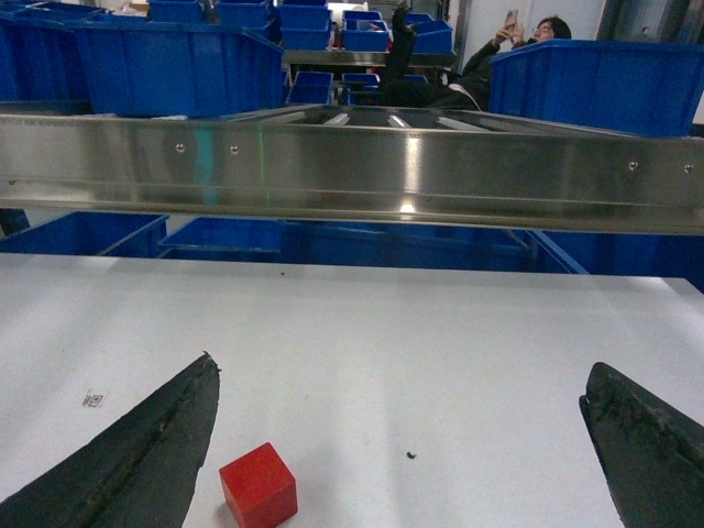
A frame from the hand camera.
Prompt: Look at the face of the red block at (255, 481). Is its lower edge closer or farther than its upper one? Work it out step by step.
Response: Normal (right, down, forward): [0.07, -0.86, -0.50]
Result: closer

